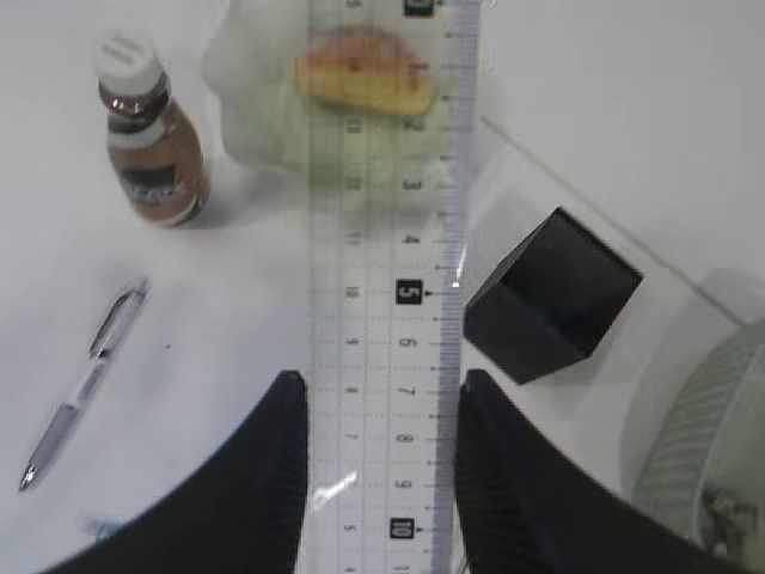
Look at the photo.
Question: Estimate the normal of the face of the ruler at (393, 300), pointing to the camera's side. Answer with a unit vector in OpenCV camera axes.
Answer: x=0.02, y=0.30, z=-0.95

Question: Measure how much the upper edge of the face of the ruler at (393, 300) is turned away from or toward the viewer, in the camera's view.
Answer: 19 degrees toward the viewer

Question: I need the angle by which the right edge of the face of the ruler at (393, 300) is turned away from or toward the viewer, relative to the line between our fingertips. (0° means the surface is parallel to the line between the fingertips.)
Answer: 0 degrees

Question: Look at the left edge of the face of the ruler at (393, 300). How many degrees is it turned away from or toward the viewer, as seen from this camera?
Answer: 3 degrees toward the viewer

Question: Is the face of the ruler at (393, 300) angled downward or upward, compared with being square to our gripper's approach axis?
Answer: upward

